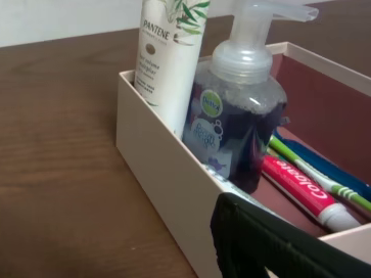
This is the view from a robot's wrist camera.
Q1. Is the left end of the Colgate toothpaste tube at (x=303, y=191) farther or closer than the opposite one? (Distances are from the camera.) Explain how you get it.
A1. Ends: left (x=264, y=157); right (x=351, y=230)
Axis, right to left (right, down, forward): [-0.50, -0.57, 0.65]
Result: Farther.

